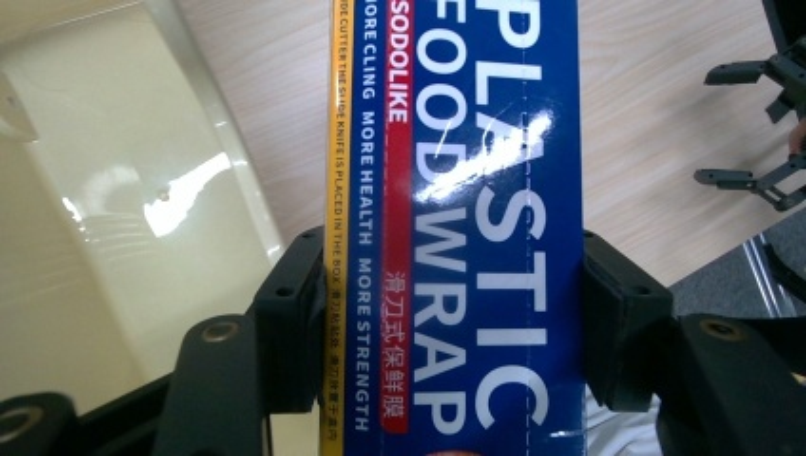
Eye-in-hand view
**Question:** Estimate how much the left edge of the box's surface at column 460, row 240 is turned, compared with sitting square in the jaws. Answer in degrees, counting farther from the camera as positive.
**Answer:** -4

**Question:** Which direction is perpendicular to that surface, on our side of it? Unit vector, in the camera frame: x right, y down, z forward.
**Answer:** (0.07, -0.10, -0.99)

